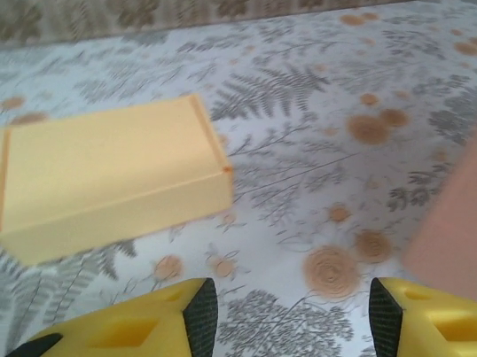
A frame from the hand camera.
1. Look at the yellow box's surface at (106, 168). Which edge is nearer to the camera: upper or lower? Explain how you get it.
Normal (right, down, forward): (-0.01, -0.66, -0.75)
Result: lower
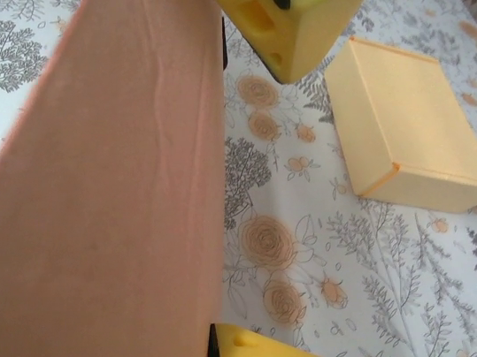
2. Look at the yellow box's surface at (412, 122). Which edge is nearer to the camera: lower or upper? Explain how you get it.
Normal (right, down, forward): (0.35, -0.54, -0.76)
Result: lower
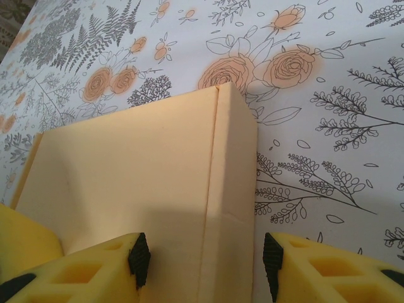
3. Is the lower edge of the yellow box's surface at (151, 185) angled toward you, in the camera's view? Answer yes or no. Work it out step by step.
Normal (right, down, forward): (-0.48, -0.32, -0.82)
Result: yes
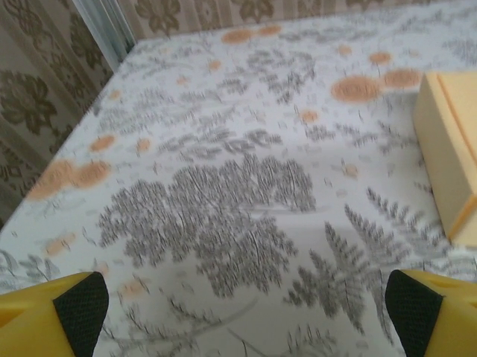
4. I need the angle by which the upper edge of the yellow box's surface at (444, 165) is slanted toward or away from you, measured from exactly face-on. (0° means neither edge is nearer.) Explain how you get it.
Normal (right, down, forward): (-0.96, 0.01, 0.28)
Result: 1° toward
